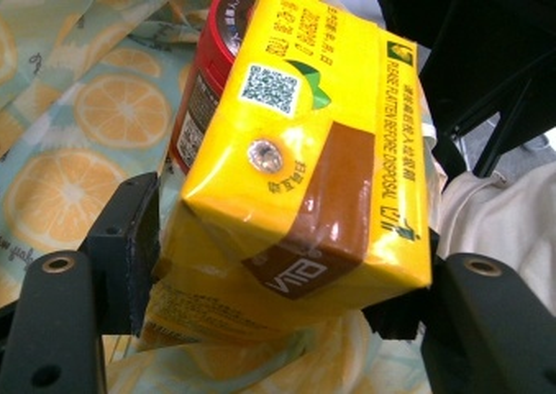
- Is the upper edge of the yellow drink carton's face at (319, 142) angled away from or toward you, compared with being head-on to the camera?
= Away.
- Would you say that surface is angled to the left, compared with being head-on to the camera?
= Nope.
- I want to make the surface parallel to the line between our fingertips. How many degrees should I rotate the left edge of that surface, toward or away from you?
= Turn it away from me by 15 deg.
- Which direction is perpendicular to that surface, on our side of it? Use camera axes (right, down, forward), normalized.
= (0.42, -0.43, -0.80)
